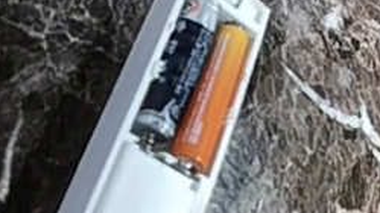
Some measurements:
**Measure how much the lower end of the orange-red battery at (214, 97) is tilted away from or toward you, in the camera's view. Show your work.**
Ends: lower (186, 167); upper (240, 26)
Axis, upper to lower (right, down, forward): x=-0.34, y=0.81, z=-0.48
Result: 31 deg toward me.

